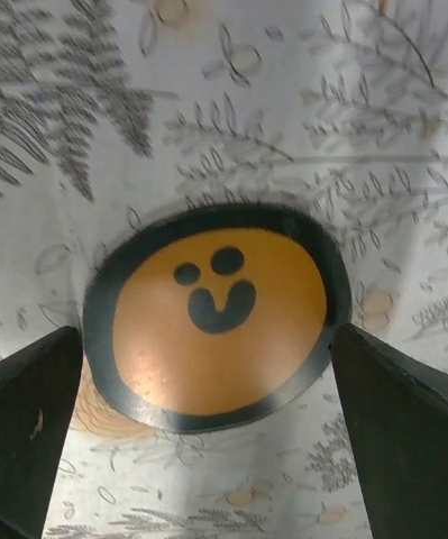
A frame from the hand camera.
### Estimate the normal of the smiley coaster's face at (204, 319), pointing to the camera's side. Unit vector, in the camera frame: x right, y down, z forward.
(0.10, 0.49, -0.86)

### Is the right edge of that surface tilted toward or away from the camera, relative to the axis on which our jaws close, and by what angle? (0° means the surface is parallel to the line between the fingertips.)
5 degrees away from the camera.

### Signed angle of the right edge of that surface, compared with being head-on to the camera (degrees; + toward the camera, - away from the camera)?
-5

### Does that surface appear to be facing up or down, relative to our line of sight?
Down.

